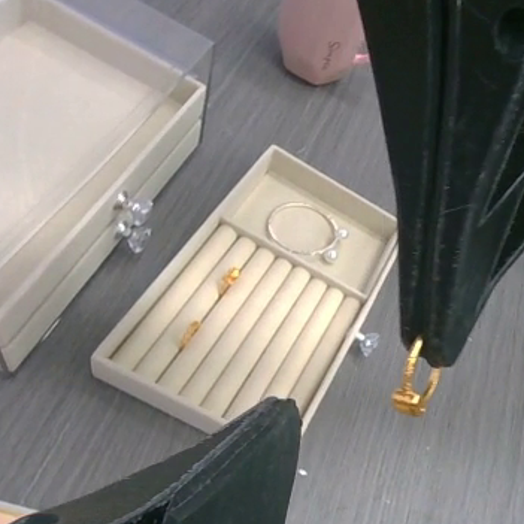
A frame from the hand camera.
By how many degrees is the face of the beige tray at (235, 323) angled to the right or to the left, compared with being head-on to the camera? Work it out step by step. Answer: Normal (right, down, forward): x=0.18, y=-0.55, z=-0.81
Result: 9 degrees right
